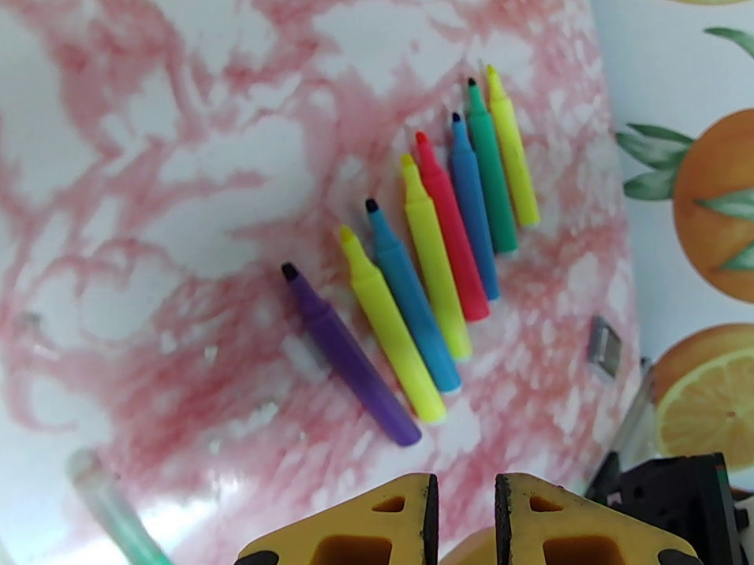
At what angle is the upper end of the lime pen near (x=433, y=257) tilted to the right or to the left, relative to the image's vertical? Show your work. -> Ends: upper (x=406, y=154); lower (x=461, y=360)
Result: 15 deg left.
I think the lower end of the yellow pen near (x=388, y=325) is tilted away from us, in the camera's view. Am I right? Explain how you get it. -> Ends: lower (x=436, y=423); upper (x=342, y=225)
Axis, upper to lower (right, down, forward): [0.38, 0.84, 0.38]
Result: Yes.
